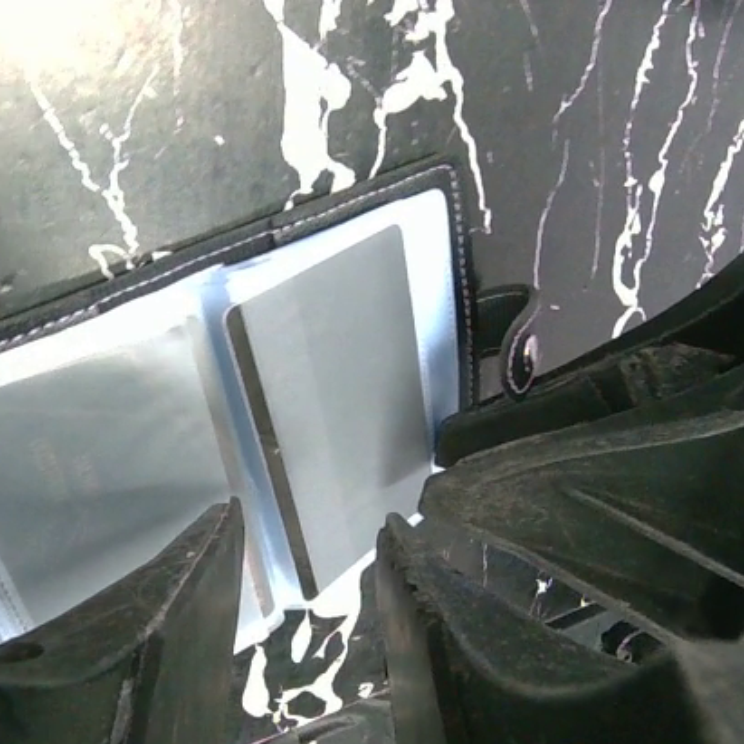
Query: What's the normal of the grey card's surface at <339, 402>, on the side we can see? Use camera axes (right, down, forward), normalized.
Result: (0.63, 0.27, -0.73)
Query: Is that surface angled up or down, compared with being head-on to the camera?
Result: Down
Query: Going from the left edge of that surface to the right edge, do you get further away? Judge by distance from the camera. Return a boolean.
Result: True
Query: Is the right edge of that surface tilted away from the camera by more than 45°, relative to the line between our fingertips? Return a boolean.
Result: False
